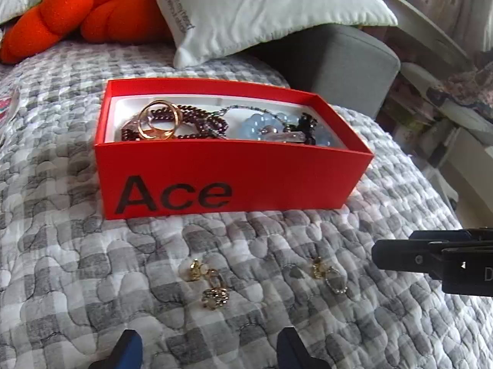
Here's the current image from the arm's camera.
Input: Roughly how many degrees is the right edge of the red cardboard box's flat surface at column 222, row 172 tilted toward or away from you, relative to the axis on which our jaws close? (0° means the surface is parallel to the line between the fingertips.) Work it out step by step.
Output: Normal (right, down, forward): x=0.28, y=0.67, z=-0.69
Line between the fingertips: x=0.99, y=0.02, z=0.13
Result: Away from me by 12°
